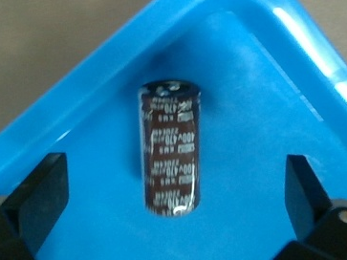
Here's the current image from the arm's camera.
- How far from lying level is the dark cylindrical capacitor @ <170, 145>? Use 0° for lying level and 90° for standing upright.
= 0 degrees.
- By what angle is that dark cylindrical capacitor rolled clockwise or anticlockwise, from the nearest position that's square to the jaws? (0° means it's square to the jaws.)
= 0 degrees.
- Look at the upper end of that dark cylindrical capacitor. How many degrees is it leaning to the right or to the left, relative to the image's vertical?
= 2 degrees left.
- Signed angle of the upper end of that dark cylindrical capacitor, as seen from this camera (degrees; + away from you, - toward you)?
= -28
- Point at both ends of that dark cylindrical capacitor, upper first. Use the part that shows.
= <168, 79> and <172, 216>
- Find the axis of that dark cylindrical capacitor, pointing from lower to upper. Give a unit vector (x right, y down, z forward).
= [-0.03, -0.91, -0.42]
